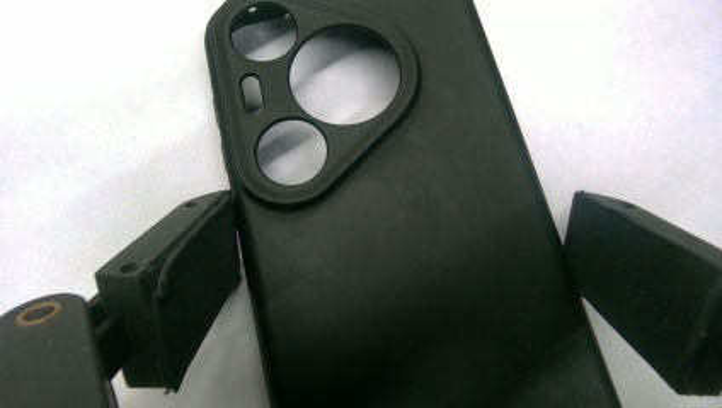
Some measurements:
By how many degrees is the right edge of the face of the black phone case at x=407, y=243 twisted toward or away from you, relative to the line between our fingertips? 0°
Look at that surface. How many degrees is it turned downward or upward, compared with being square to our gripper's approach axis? 29° upward
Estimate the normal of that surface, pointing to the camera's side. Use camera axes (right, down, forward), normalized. [-0.01, -0.20, -0.98]
